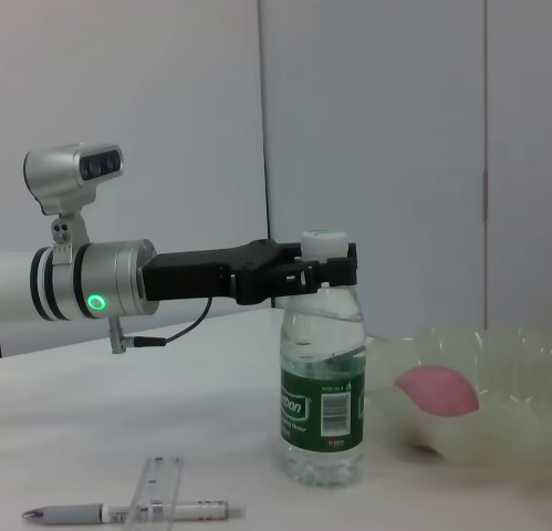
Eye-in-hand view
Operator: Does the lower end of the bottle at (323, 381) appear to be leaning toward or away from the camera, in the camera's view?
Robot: Away from the camera
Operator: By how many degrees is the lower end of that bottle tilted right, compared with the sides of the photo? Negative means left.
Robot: 0
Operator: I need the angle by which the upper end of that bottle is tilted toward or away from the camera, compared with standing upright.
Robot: Away from the camera by 3°
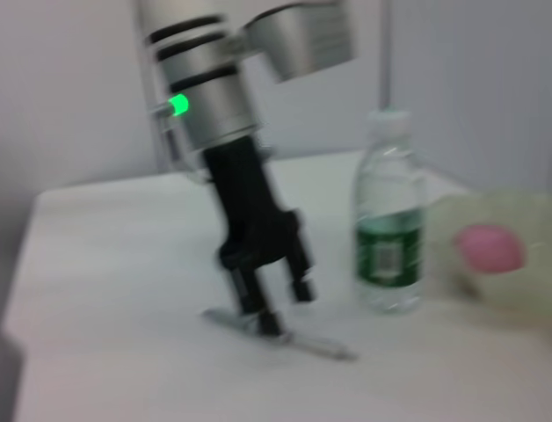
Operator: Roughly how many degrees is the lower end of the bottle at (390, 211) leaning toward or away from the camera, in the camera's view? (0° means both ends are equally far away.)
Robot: Away from the camera by 17°
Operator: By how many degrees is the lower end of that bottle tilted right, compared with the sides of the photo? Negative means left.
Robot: -1
